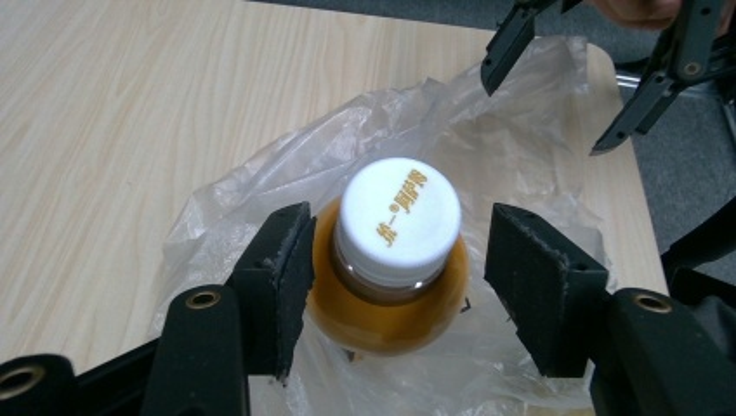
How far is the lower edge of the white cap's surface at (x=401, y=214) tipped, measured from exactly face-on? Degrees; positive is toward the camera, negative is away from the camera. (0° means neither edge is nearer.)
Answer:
23
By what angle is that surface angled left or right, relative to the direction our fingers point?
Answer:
right by 4 degrees
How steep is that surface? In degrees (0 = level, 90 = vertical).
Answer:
2 degrees
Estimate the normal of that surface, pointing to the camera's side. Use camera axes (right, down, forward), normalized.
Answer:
(0.06, -0.40, -0.92)
